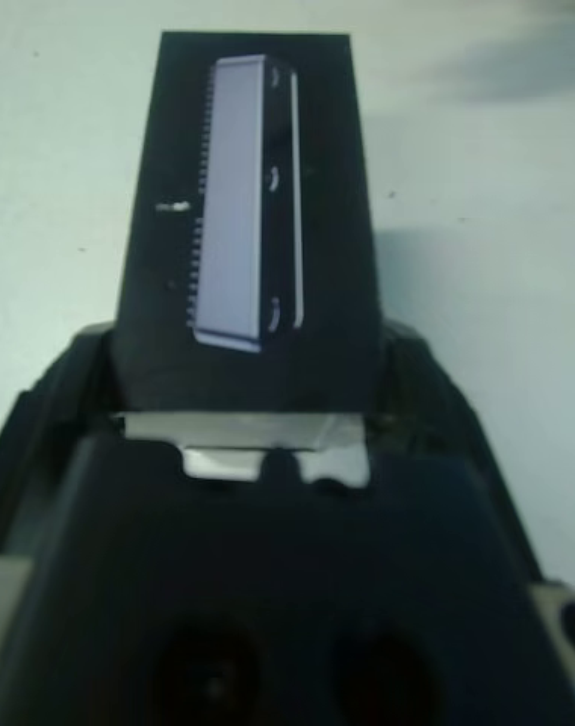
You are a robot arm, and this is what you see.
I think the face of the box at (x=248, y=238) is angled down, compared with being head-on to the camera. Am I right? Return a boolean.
False
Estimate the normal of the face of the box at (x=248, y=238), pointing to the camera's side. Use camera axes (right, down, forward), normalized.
[0.05, -0.35, -0.94]
